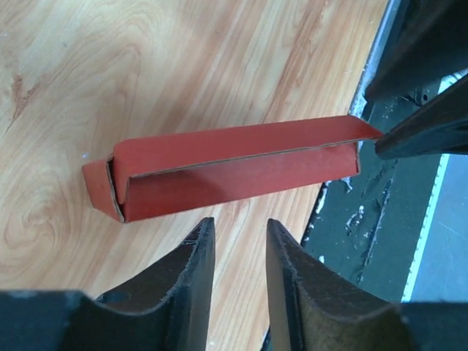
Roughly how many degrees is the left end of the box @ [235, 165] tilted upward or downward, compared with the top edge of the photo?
down by 10°
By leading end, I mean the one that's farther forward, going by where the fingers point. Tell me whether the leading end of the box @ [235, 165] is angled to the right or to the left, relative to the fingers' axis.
right
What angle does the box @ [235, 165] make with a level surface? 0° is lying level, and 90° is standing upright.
3°
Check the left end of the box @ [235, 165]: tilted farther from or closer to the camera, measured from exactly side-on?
closer
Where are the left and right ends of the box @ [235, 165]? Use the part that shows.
[87, 193] and [383, 138]
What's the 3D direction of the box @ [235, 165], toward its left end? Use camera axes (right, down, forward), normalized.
(-0.85, 0.17, -0.49)
